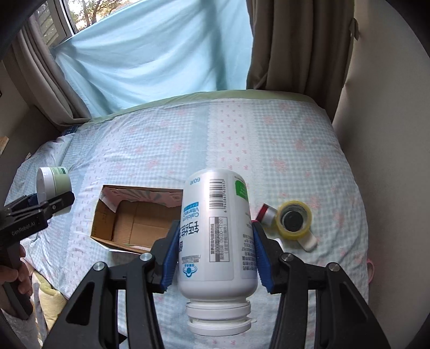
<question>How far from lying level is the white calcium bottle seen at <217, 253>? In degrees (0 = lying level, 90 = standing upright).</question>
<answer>4 degrees.</answer>
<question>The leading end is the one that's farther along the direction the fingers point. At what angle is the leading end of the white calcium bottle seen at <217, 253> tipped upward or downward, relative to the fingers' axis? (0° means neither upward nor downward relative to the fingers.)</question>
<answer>44 degrees upward.</answer>
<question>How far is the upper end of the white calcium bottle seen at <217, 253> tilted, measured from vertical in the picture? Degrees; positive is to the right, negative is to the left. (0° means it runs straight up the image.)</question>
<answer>-3</answer>
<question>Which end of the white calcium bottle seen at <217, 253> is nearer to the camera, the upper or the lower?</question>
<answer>The lower end.</answer>
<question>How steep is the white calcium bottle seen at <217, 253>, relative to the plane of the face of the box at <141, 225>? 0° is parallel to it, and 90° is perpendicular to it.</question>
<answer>5 degrees.</answer>
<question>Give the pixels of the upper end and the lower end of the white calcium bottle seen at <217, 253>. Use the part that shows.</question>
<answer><213, 169> and <221, 335></answer>
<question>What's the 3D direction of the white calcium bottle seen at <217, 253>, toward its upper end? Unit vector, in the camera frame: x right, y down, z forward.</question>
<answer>[-0.04, -0.83, 0.56]</answer>
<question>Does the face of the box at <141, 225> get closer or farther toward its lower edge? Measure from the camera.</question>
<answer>Closer.</answer>
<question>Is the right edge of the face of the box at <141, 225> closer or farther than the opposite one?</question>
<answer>Closer.</answer>
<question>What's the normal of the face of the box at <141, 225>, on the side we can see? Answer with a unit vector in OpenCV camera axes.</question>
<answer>[-0.11, -0.48, -0.87]</answer>
